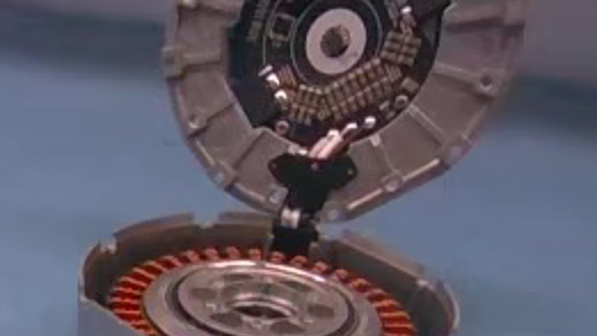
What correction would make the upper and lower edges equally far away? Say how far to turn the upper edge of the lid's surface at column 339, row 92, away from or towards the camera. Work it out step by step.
Normal (right, down, forward): x=-0.09, y=0.06, z=-0.99
Result: 0°

